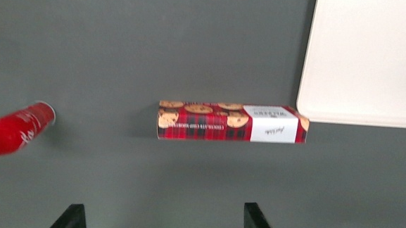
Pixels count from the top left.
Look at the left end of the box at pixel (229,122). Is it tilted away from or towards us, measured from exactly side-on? towards
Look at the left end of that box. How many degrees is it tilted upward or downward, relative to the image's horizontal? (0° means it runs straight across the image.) up by 3 degrees
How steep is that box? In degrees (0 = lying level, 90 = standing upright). 1 degree
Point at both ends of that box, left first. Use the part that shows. (157,118) and (308,127)
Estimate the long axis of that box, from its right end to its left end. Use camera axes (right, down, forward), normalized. (-0.98, -0.06, -0.17)
